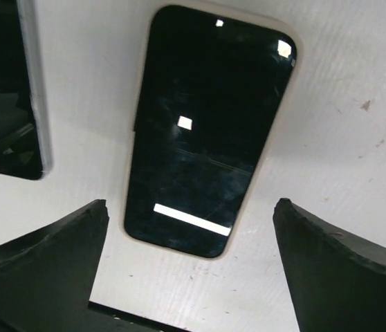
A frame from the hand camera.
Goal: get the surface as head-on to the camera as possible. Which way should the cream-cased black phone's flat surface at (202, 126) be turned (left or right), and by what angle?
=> Turn it 6° right
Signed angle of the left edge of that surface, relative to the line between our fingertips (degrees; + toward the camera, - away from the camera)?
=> -7
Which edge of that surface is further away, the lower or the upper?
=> Lower
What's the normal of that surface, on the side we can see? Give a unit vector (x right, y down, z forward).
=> x=-0.13, y=0.50, z=-0.86
